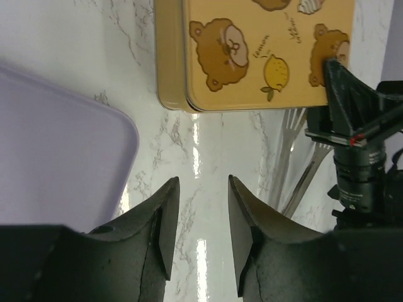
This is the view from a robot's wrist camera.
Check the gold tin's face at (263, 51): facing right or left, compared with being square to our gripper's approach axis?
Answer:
right
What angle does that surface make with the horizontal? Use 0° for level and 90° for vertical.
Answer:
13 deg
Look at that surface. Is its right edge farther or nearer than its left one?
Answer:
farther
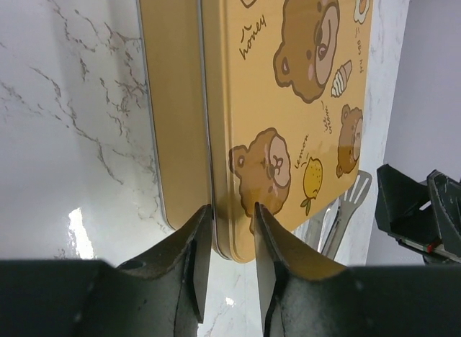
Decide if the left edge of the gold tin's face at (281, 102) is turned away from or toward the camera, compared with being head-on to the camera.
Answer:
toward
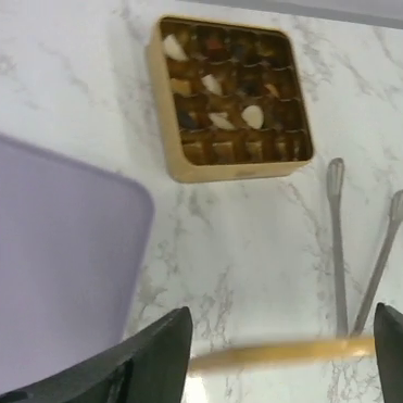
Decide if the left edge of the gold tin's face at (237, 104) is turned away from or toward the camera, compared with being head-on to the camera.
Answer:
toward
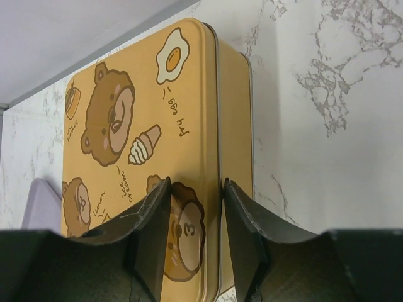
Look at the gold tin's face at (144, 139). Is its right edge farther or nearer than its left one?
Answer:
nearer
